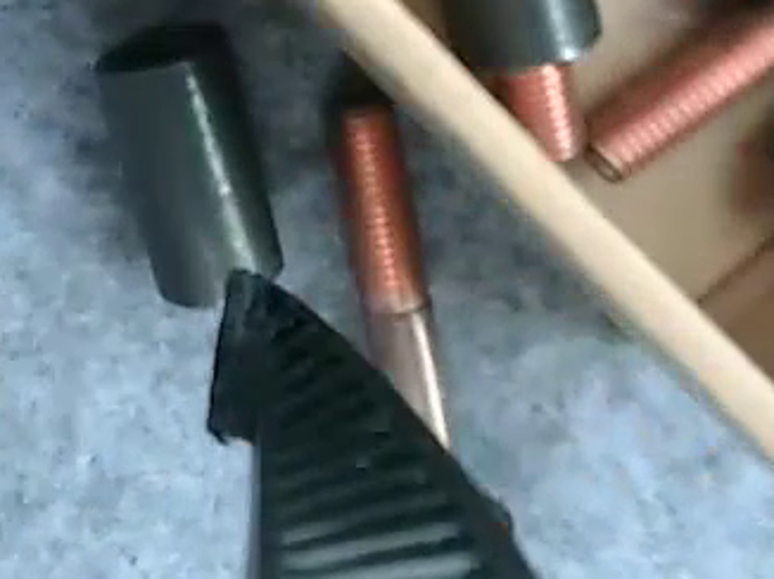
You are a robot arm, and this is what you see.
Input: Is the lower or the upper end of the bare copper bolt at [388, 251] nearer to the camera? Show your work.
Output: Ends: lower [427, 446]; upper [352, 69]
Axis, upper to lower (right, down, forward): [0.15, 0.90, 0.40]
Result: The upper end.
